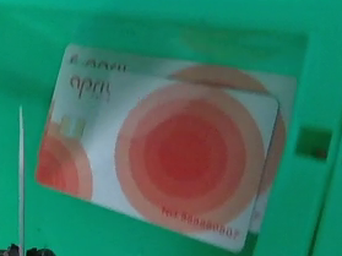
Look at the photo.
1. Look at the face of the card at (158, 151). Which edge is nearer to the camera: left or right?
Right.
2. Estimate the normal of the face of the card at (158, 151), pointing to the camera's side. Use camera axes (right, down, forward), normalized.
(-0.29, -0.09, -0.95)
